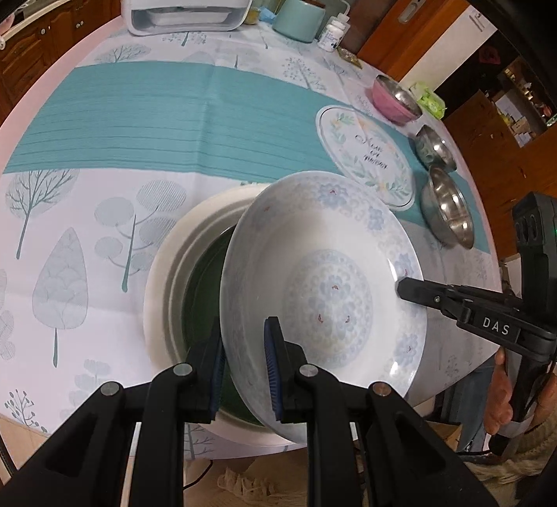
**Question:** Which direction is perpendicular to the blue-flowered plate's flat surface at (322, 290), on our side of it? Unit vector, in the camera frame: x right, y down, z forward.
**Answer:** x=0.47, y=-0.23, z=-0.85

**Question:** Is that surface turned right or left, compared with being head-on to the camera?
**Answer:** Right.

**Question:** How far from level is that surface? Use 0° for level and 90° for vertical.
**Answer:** 6 degrees.

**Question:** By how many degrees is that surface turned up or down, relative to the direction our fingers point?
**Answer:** 27 degrees up.

